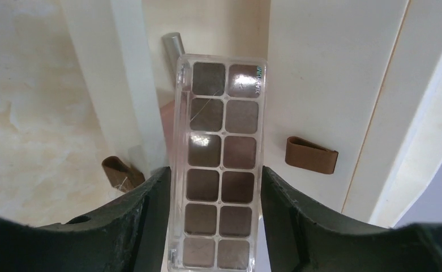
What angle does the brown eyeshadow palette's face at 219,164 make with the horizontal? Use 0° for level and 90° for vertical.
51 degrees
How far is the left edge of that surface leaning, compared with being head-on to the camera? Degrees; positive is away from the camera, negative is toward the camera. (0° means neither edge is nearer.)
1
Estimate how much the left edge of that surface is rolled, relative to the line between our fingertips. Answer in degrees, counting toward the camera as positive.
-1
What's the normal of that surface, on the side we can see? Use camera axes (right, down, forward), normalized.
x=-0.02, y=0.06, z=-1.00
